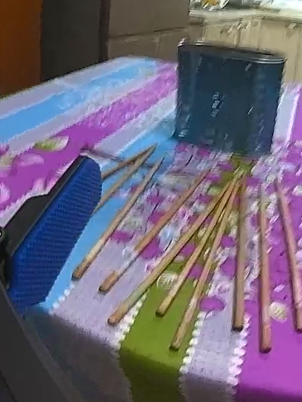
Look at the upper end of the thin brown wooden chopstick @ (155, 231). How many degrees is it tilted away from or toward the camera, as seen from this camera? Away from the camera by 45°
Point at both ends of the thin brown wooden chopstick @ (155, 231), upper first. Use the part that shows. (208, 168) and (100, 291)
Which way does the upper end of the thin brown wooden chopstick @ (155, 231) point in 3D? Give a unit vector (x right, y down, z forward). [0.49, -0.50, 0.71]
